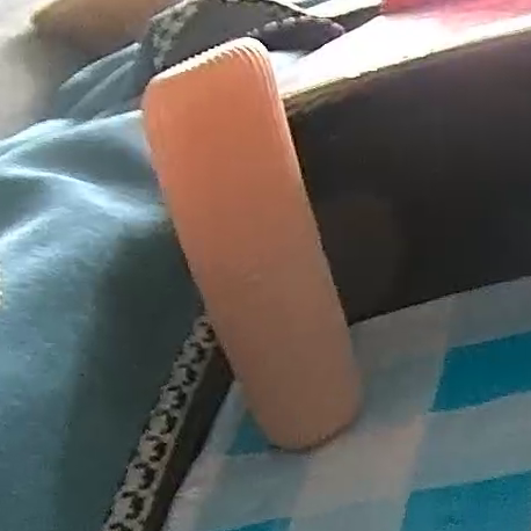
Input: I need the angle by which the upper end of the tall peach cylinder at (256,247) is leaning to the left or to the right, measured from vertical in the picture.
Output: To the left by 18 degrees
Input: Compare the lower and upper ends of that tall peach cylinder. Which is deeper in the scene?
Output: The lower end
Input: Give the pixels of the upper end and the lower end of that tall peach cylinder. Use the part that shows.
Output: (202,54) and (327,439)
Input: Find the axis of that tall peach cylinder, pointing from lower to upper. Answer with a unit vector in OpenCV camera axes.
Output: (-0.35, -0.88, -0.32)
